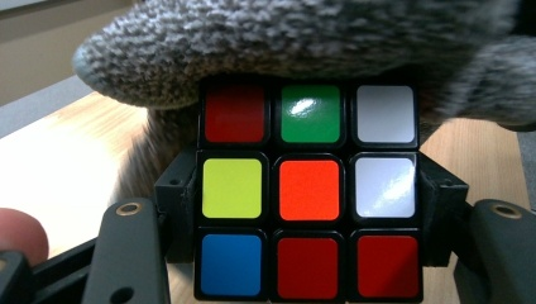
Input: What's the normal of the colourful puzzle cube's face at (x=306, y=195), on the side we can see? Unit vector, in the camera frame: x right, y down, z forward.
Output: x=-0.06, y=-0.07, z=-1.00
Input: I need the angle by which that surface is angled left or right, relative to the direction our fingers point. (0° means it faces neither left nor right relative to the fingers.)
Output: Left by 4 deg.
